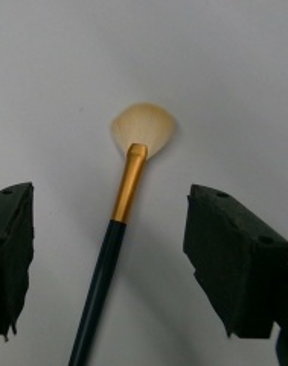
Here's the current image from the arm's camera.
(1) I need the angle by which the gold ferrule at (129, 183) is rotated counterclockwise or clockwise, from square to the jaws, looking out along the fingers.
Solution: 18 degrees clockwise
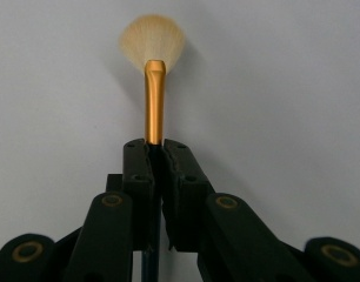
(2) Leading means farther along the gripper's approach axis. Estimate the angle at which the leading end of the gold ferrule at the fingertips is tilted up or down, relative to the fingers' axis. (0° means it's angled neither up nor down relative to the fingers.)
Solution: 75 degrees up
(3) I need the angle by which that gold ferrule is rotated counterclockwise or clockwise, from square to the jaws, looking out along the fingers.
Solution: 0 degrees
